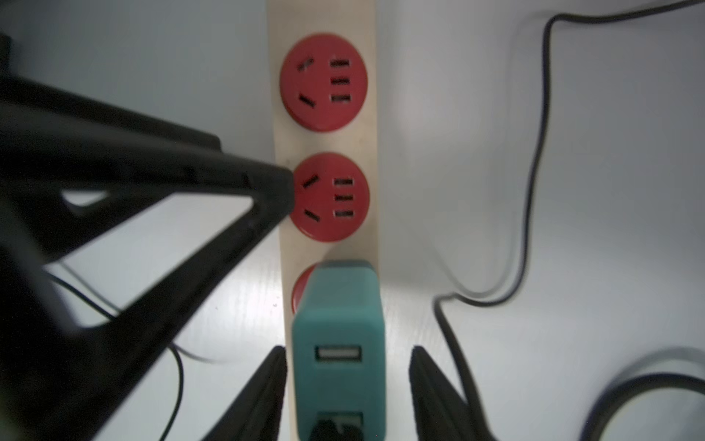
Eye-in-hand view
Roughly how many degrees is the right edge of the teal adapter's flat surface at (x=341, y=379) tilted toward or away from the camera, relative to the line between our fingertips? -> Away by 1°
